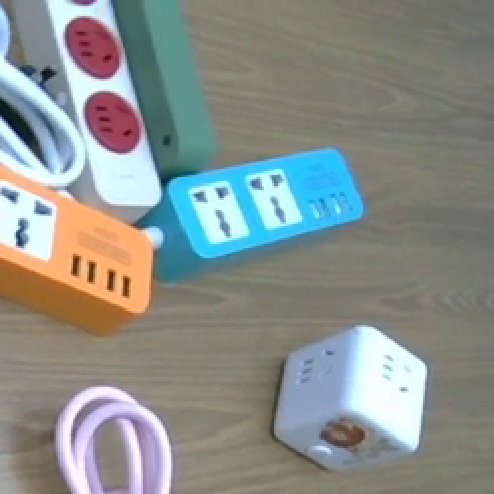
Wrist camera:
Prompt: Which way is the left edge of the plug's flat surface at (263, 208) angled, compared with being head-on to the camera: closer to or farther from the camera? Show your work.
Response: Normal (right, down, forward): (0.70, -0.41, -0.58)
Result: Closer

